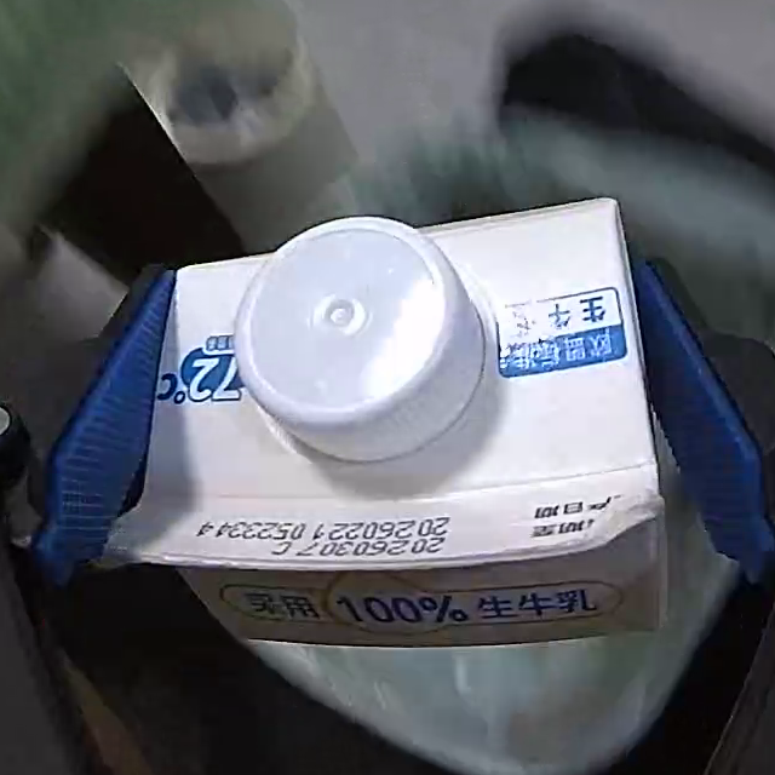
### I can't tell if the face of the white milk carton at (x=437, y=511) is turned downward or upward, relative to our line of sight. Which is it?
up

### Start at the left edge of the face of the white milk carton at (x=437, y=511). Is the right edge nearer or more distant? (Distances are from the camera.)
nearer

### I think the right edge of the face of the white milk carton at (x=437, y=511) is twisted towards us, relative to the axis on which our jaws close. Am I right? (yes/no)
yes

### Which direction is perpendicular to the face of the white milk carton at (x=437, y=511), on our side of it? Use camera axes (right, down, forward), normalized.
(-0.27, -0.43, -0.86)

